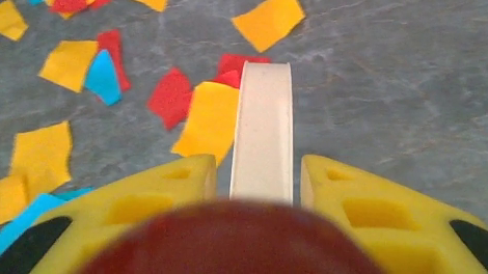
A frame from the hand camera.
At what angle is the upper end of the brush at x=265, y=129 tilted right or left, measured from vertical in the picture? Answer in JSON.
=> {"direction": "right", "degrees": 2}
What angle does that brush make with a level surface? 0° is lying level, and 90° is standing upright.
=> 8°.
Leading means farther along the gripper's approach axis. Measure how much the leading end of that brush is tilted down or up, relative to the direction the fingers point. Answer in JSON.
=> {"direction": "up", "degrees": 28}
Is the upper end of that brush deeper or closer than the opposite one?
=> Deeper.
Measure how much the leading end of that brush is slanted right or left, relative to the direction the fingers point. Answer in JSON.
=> {"direction": "right", "degrees": 2}
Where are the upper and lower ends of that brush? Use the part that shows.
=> x=267, y=62 and x=262, y=201
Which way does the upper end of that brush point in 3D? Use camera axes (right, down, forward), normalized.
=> (0.06, -0.94, 0.34)
